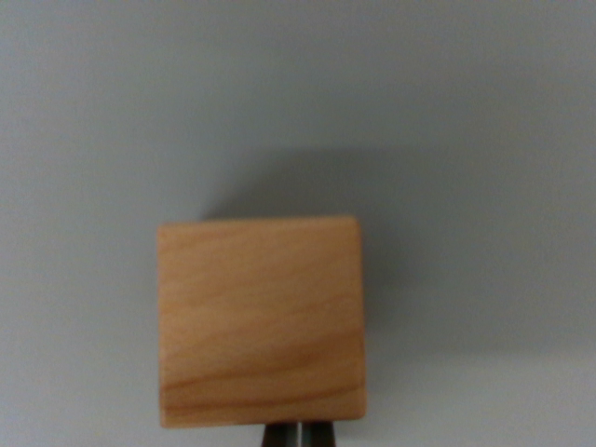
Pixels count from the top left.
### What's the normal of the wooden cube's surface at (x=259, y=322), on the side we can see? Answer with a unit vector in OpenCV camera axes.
x=0.00, y=0.02, z=-1.00

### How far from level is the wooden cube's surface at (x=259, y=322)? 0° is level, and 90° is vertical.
1°

